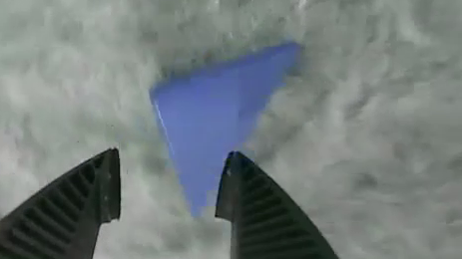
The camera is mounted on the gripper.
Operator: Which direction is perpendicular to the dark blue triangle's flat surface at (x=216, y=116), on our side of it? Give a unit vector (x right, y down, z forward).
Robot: [0.20, 0.40, -0.90]
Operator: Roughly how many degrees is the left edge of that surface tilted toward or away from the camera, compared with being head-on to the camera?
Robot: Toward the camera by 11 deg
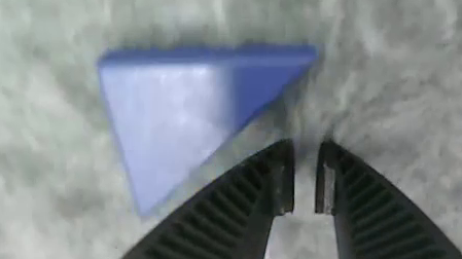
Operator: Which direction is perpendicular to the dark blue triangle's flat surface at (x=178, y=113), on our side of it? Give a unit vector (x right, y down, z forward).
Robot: [-0.18, 0.50, -0.85]
